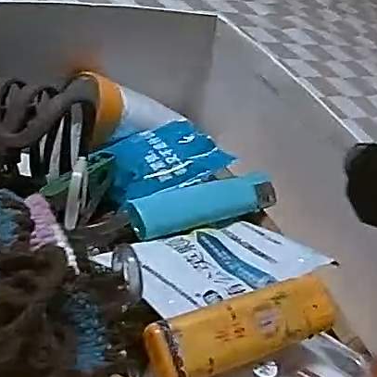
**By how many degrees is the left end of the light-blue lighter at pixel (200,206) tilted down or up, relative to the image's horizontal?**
12 degrees down.

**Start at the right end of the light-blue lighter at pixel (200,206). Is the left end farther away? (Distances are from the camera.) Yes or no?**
No.

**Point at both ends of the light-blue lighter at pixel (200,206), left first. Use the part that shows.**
(125,222) and (274,190)

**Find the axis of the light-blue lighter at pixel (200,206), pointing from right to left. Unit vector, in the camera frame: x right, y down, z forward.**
[-0.79, 0.16, -0.59]

